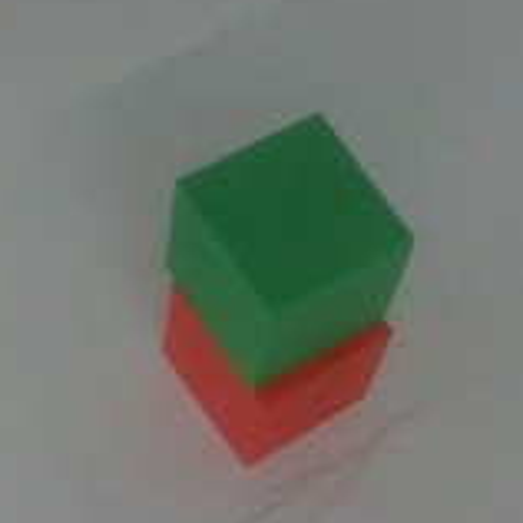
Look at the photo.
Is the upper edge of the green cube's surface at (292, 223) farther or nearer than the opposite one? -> farther
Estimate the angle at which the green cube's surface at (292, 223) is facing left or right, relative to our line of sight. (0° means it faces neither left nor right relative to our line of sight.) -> right by 6 deg
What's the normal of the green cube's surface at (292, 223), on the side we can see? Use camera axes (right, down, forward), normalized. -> (0.08, -0.43, -0.90)
